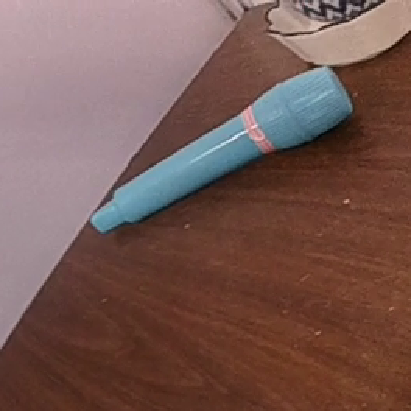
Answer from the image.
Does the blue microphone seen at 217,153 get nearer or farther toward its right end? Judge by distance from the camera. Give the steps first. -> Ends: right 343,86; left 94,226
Axis, left to right (right, down, forward): (0.78, -0.42, -0.47)
Result: nearer
